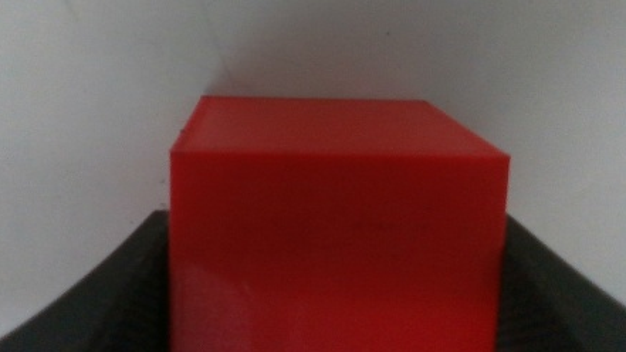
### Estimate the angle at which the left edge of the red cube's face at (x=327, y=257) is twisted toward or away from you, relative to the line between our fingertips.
4° toward

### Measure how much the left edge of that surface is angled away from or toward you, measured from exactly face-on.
7° toward

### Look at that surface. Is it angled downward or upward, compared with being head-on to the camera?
down

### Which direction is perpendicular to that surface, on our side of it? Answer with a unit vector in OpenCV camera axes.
x=0.10, y=0.26, z=-0.96

